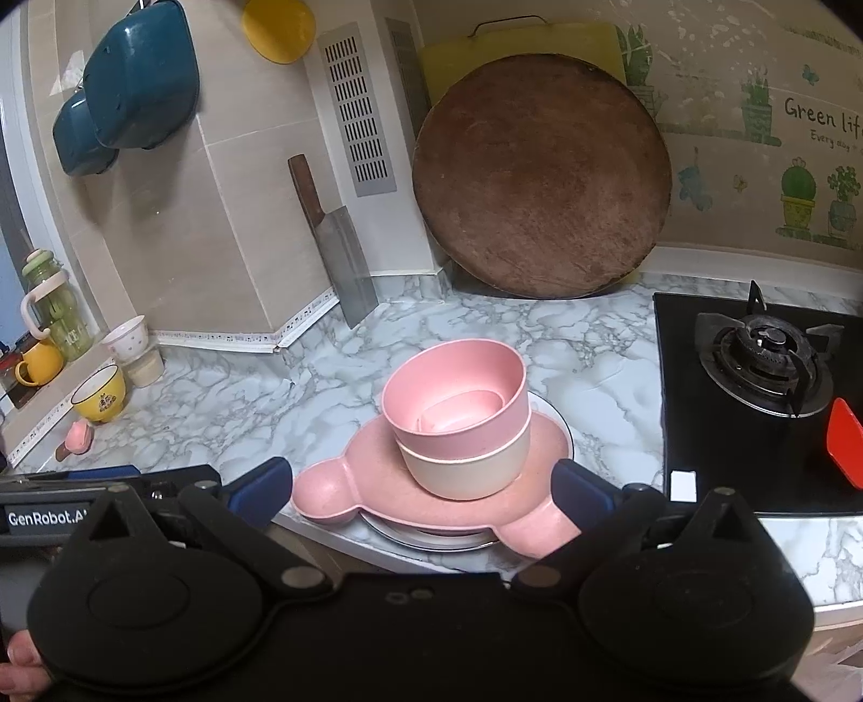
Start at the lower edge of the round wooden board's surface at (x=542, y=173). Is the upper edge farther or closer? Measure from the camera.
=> Closer.
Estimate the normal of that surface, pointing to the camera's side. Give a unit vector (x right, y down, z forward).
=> x=-0.29, y=0.60, z=-0.75
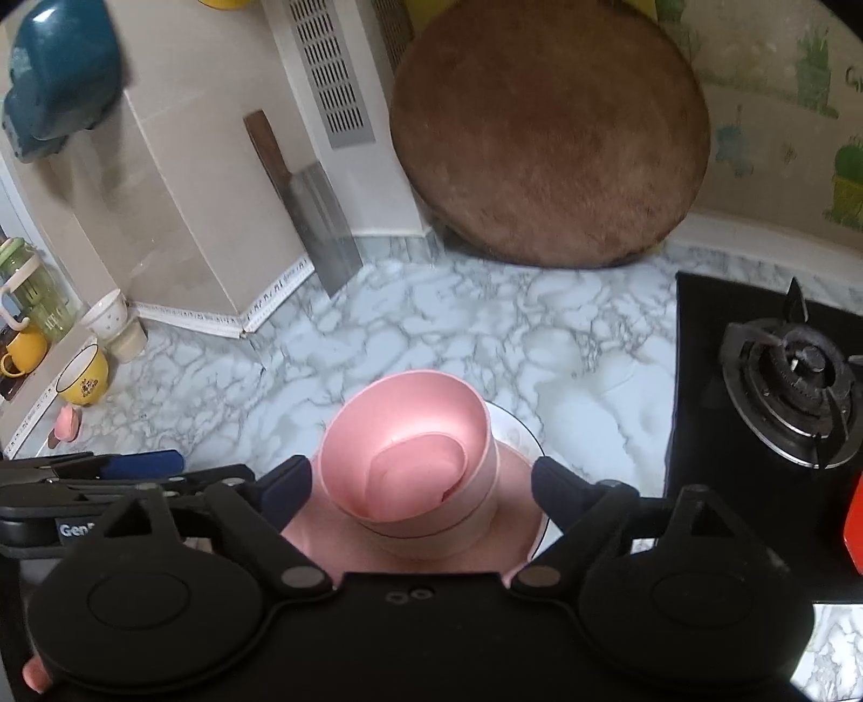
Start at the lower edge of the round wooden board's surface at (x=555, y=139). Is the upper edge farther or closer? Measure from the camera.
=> Closer.
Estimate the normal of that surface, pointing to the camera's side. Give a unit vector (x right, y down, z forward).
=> x=-0.32, y=0.73, z=-0.60
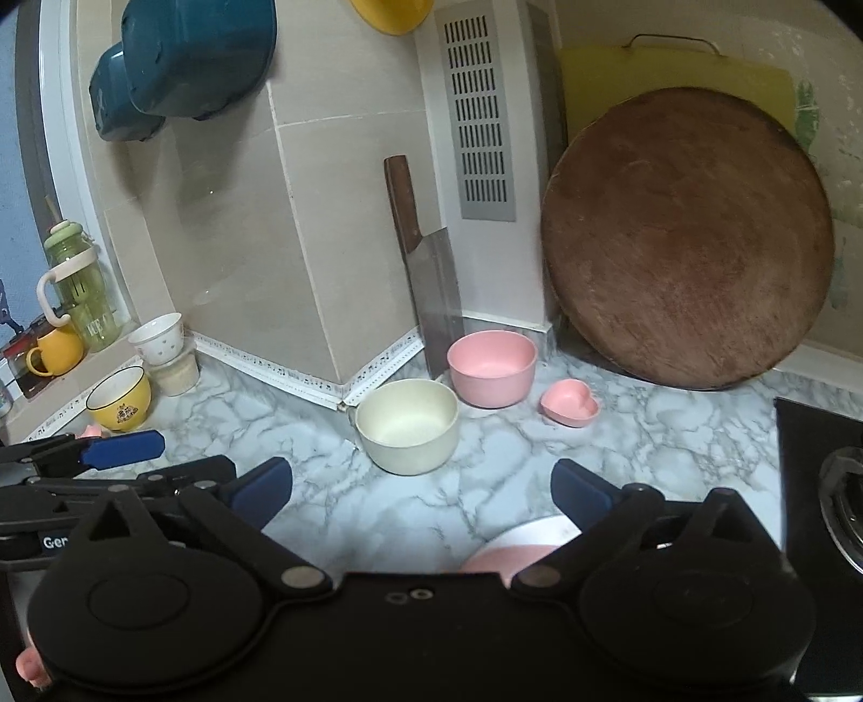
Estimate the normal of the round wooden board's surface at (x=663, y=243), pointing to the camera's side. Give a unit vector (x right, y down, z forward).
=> x=-0.45, y=0.55, z=-0.71
